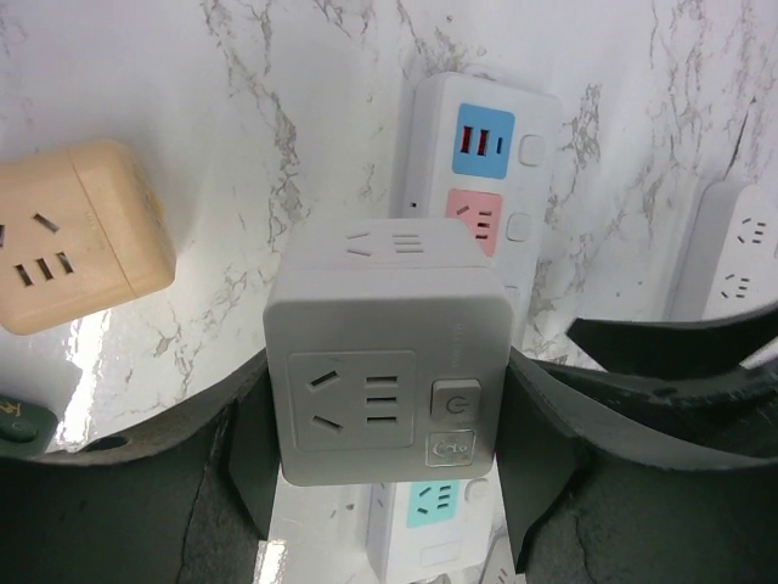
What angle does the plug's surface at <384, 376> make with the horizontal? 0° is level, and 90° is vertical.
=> 21°
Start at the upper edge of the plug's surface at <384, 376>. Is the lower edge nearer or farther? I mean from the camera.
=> farther
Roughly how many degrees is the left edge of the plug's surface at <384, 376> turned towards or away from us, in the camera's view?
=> 3° towards us
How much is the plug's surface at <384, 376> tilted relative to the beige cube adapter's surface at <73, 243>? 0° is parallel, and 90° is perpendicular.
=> 22°
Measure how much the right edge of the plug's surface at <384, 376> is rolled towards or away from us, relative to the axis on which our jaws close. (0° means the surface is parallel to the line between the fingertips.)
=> 4° away from us
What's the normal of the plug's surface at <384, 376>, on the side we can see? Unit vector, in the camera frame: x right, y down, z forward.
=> [0.05, 0.42, -0.91]
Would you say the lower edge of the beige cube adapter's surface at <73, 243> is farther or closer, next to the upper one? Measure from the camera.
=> farther
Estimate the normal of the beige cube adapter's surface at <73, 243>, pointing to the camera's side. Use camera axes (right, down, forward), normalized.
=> [0.40, 0.24, -0.89]
